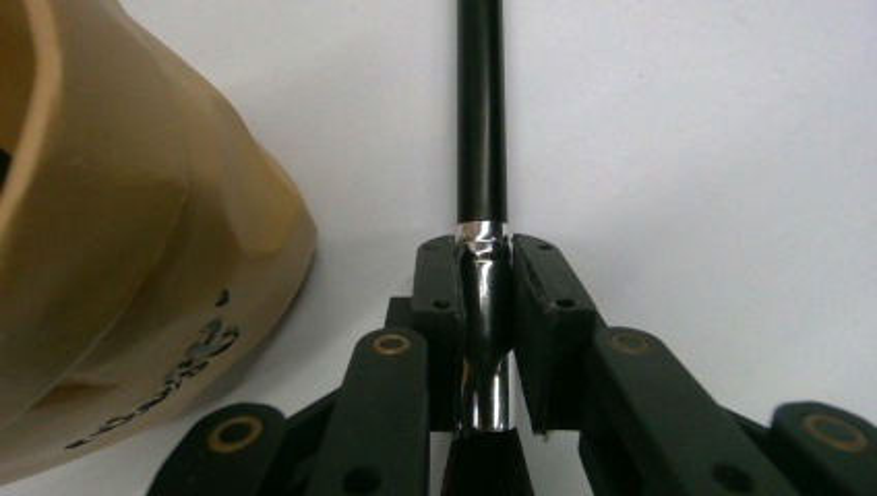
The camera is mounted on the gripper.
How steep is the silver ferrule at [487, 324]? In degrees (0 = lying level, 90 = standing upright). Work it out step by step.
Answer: Ends: upper [486, 221]; lower [488, 433]
Axis, lower to upper (right, down, forward): [0.00, -1.00, 0.10]
Up: [-0.02, -0.13, -0.99]
Result: 2°
